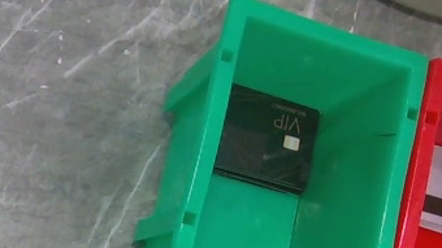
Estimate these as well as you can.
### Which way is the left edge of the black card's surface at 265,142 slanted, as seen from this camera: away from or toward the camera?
toward

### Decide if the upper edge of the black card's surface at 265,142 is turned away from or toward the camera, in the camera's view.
away

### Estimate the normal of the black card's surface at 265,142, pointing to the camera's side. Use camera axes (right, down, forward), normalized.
[0.44, -0.23, -0.87]

